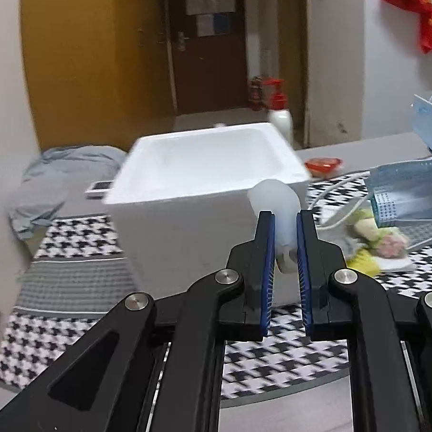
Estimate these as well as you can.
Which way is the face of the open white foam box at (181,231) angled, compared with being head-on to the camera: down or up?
Down
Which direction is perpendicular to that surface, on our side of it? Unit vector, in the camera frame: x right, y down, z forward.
[0.04, 0.56, -0.82]
